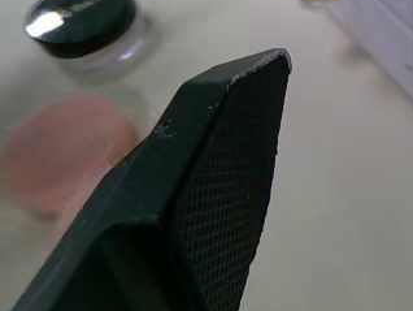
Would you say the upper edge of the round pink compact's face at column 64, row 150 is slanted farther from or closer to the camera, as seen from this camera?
farther
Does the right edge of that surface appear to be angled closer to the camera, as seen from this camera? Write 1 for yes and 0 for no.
1
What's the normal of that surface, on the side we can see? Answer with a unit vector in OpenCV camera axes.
(-0.34, -0.50, -0.80)
